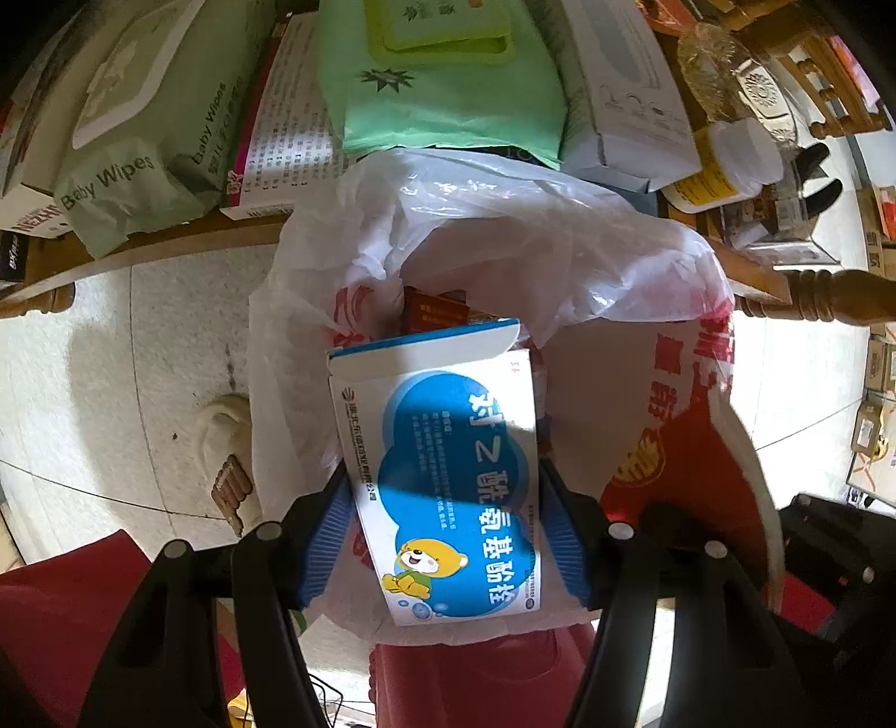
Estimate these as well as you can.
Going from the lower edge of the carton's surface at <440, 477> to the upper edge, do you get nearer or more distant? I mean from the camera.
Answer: Nearer
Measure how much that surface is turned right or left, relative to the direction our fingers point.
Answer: Left by 2 degrees
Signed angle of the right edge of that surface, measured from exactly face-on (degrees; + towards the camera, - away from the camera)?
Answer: 2
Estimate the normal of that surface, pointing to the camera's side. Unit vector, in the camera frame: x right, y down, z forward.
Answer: x=-0.01, y=0.12, z=-0.99
